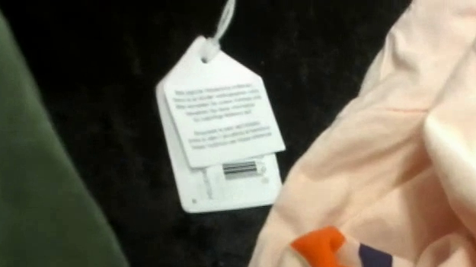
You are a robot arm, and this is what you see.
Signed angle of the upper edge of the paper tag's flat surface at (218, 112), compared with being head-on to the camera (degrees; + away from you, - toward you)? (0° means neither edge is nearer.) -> 23
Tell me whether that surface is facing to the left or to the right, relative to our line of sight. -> To the right
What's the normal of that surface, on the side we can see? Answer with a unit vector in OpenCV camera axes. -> [0.25, -0.35, -0.90]
